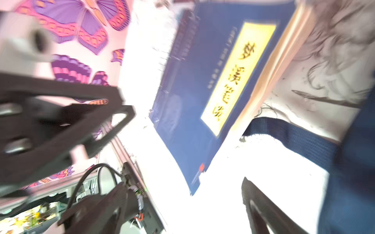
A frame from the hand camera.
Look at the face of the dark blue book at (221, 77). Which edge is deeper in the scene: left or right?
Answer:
Left
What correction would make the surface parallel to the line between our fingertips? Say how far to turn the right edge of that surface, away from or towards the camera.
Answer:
Turn it 51 degrees away from the camera
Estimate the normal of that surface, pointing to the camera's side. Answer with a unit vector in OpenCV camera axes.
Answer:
[-0.77, -0.04, -0.64]
